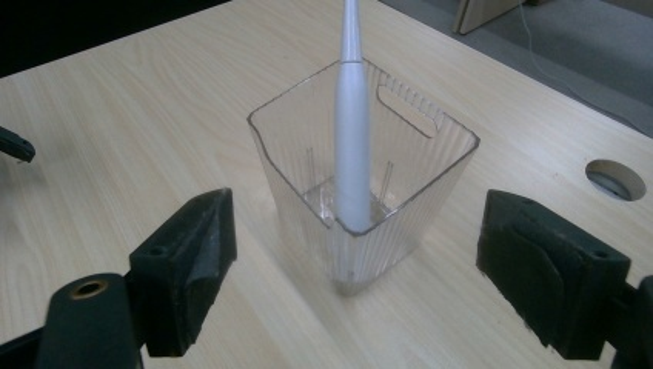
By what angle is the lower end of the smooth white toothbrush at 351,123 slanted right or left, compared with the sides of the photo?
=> 1° right
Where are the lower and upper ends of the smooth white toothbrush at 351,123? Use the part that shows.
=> 353,233 and 350,0
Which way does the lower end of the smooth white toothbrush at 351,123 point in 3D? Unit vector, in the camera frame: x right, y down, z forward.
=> (0.02, 1.00, 0.07)
